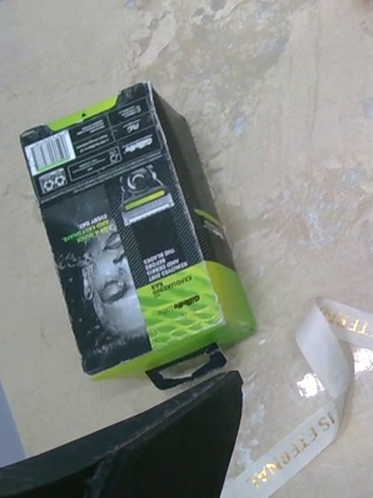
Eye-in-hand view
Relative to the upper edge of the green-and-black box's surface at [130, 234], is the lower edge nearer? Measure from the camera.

Yes

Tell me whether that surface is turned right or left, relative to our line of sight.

Left

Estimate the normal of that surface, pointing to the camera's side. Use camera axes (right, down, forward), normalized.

[-0.47, -0.23, -0.85]

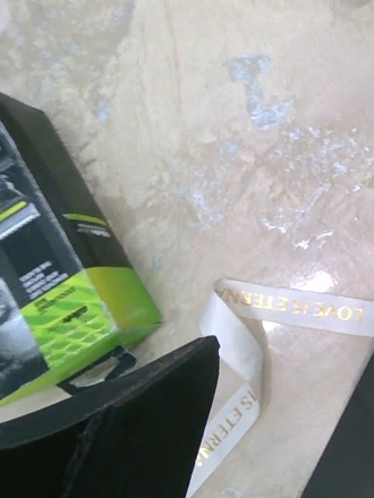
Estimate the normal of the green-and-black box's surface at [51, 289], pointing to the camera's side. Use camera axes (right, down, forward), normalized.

[-0.43, -0.06, -0.90]

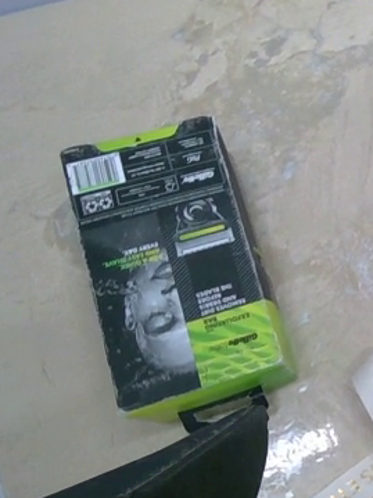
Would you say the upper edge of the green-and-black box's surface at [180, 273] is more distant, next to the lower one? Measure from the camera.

Yes

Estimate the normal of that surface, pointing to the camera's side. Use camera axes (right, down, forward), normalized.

[-0.32, -0.37, -0.87]

